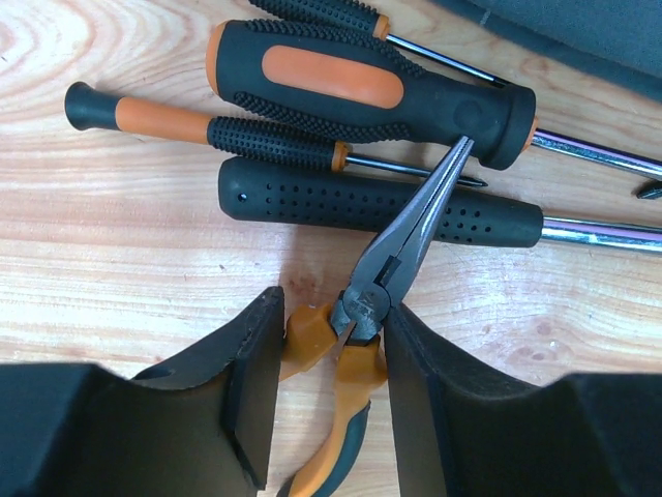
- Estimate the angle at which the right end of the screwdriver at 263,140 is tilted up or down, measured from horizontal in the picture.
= Down by 12 degrees.
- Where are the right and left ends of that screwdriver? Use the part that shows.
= 428,175 and 65,100
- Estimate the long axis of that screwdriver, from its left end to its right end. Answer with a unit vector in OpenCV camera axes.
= x=0.98, y=0.21, z=-0.02
